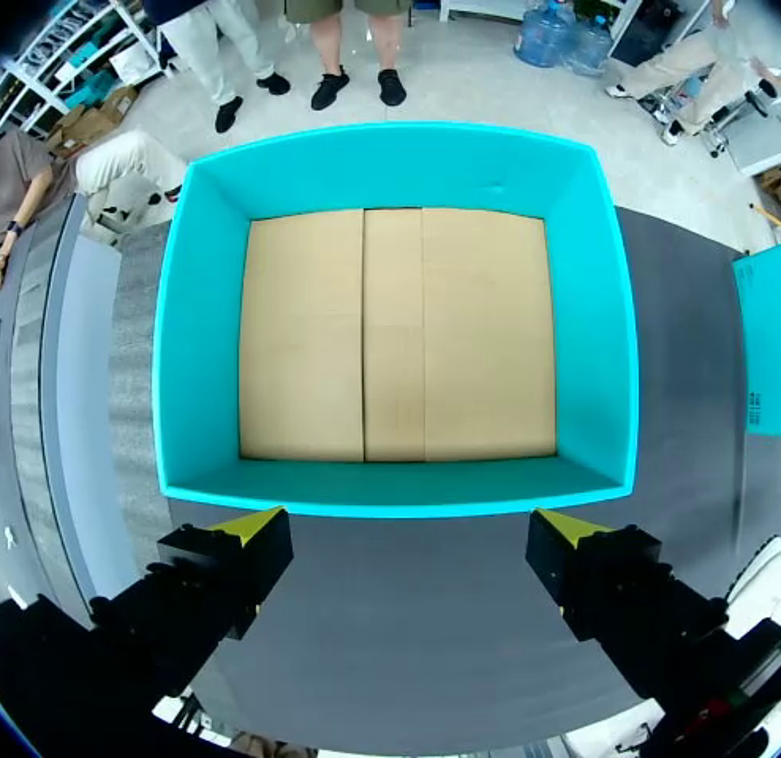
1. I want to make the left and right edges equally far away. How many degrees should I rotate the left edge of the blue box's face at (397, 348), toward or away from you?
turn it 1° toward me
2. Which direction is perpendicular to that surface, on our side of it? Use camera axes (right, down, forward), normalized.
x=-0.05, y=-0.03, z=-1.00
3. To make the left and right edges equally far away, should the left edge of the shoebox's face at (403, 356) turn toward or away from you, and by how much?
0°
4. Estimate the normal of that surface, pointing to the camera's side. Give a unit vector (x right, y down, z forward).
x=-0.05, y=-0.02, z=-1.00
